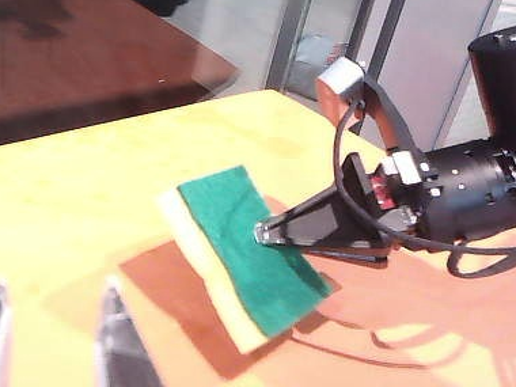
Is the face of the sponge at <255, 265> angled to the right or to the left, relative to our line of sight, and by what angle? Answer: 38° right
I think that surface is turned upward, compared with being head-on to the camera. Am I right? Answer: Yes
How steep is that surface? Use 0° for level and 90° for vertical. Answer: 32°
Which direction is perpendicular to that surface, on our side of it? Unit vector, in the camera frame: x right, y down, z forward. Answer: [0.58, -0.43, -0.69]
